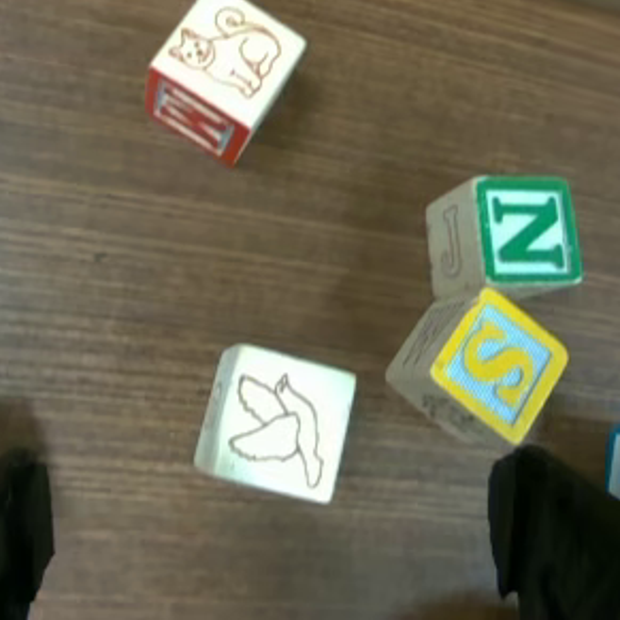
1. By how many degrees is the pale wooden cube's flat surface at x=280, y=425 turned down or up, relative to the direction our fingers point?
43 deg up
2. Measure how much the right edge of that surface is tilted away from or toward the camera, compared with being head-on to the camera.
11 deg away
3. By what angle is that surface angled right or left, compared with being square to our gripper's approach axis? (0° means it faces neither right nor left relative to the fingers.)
15 deg right
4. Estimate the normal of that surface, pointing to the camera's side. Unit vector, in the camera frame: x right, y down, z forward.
[0.24, -0.18, -0.95]
